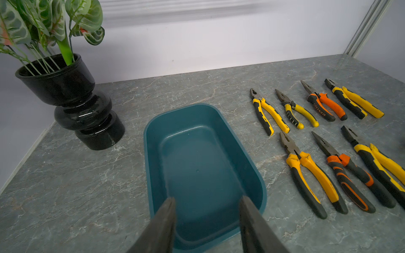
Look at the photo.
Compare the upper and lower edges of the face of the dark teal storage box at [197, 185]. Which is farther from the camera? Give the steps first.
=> Normal (right, down, forward): (-0.05, -0.68, -0.74)
Result: upper
